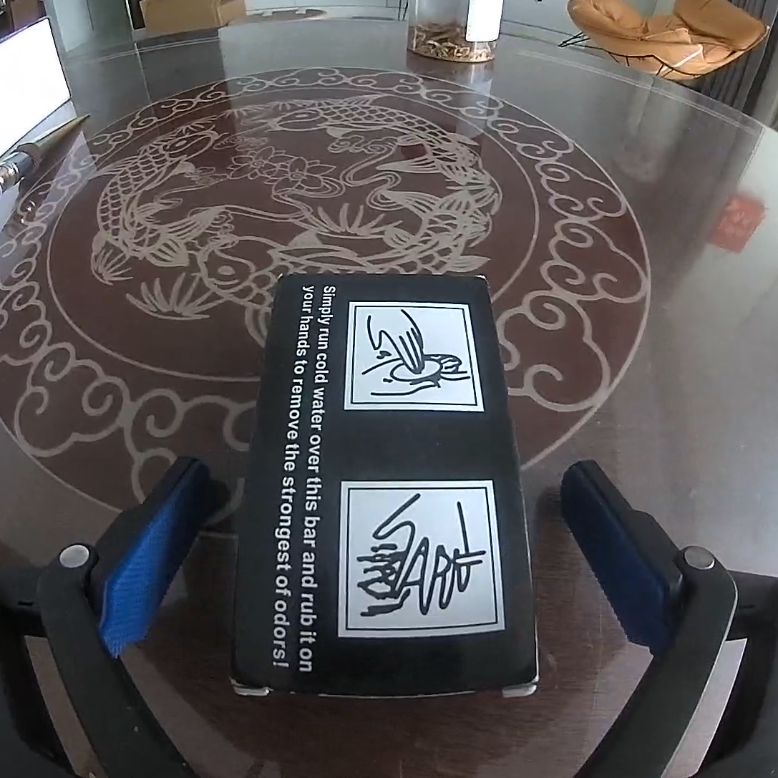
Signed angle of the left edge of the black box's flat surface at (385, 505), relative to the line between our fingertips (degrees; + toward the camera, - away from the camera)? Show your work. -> Normal (right, down, forward): (0.03, -0.50, -0.87)
Line between the fingertips: (1.00, 0.00, 0.02)
Result: 1
